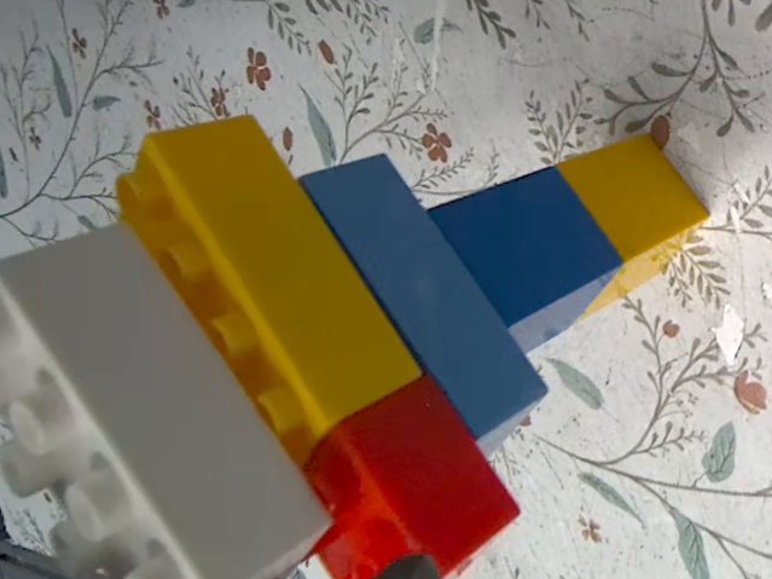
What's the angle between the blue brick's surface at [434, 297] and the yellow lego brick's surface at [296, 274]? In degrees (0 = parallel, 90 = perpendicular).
1°
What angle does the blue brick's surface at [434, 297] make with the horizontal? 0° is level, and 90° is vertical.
90°
